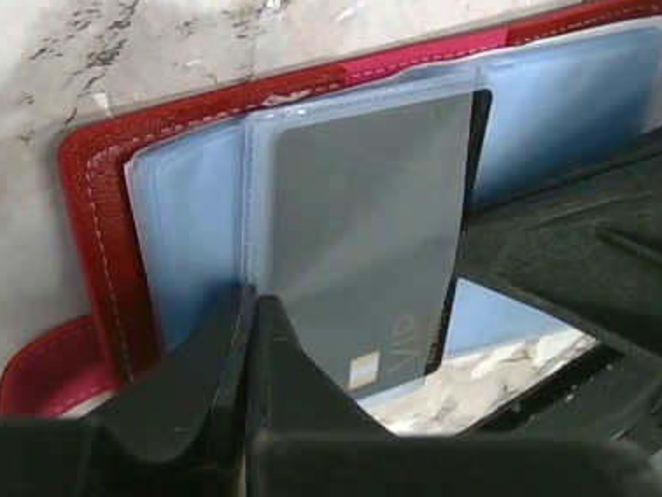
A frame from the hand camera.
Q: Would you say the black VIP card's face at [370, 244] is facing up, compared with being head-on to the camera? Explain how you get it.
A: Normal (right, down, forward): x=0.51, y=0.51, z=-0.70
Result: No.
